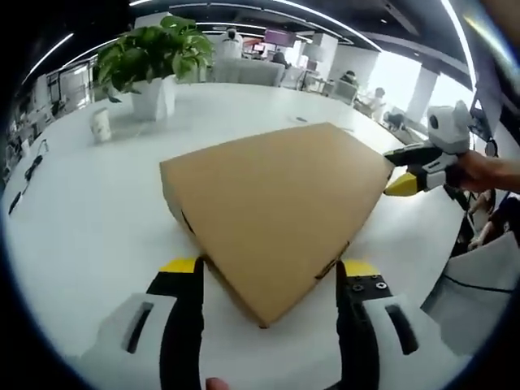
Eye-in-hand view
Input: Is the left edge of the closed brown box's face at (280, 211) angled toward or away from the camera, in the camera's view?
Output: toward
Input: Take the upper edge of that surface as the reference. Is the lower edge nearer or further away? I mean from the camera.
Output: nearer
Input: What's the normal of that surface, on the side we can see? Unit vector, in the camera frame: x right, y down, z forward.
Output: x=0.16, y=-0.68, z=-0.72
